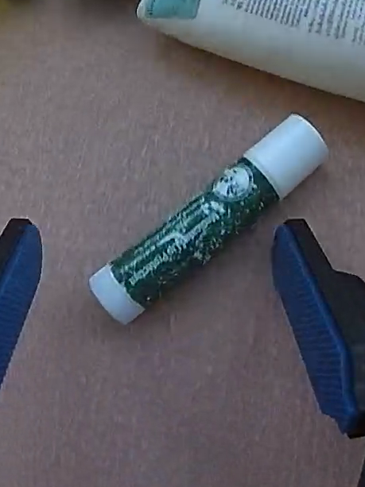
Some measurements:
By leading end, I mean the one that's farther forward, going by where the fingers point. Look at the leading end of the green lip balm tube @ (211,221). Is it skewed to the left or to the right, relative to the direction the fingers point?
To the right.
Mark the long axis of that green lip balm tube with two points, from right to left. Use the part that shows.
(316,128) and (102,308)
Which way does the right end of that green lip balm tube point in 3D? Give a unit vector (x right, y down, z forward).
x=0.77, y=-0.64, z=0.00
